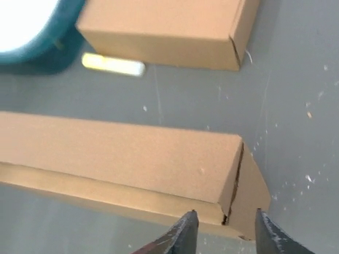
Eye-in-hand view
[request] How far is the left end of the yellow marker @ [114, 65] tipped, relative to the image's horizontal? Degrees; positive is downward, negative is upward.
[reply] -10
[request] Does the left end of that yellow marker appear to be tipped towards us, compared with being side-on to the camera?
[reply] nope
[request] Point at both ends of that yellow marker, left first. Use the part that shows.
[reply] [81, 59] and [144, 70]
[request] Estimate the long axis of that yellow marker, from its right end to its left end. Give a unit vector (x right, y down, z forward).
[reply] x=-0.87, y=-0.19, z=0.46
